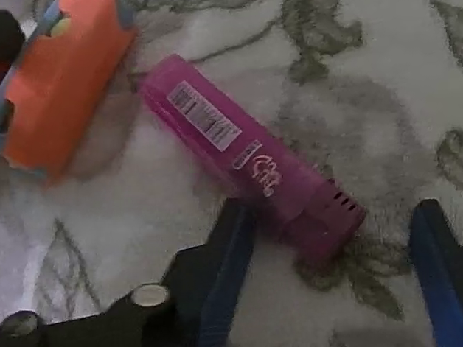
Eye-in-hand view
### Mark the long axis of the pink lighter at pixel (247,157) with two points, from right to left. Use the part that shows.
(345,243) and (153,67)

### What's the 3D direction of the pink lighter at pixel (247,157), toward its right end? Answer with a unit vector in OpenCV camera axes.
x=0.68, y=0.64, z=-0.36

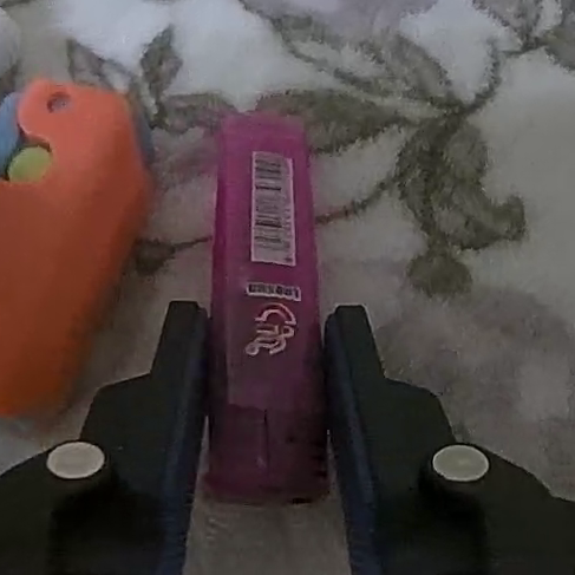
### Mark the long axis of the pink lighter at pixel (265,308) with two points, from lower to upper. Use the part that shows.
(268,502) and (261,113)

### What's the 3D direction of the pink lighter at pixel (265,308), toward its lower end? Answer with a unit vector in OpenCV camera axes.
x=0.03, y=0.88, z=-0.48

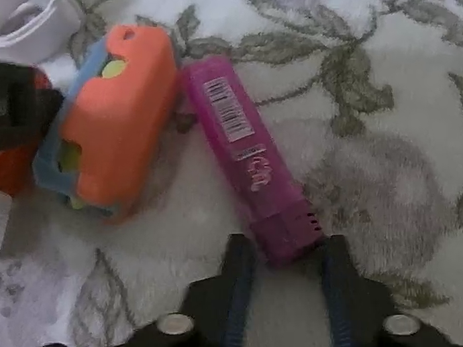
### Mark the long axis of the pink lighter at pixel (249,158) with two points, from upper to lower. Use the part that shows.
(199,59) and (300,257)

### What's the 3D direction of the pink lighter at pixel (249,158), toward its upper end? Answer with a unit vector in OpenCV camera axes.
x=-0.41, y=-0.84, z=0.36

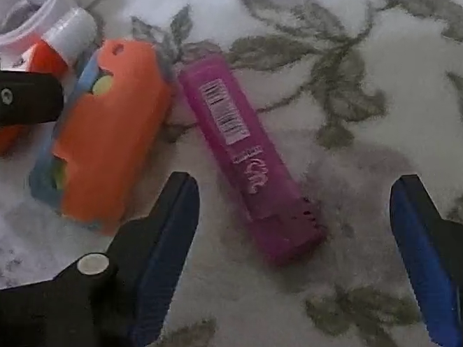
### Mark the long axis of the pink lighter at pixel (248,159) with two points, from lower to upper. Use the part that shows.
(300,255) and (198,60)

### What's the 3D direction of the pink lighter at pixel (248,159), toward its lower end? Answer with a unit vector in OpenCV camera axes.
x=0.41, y=0.83, z=-0.37

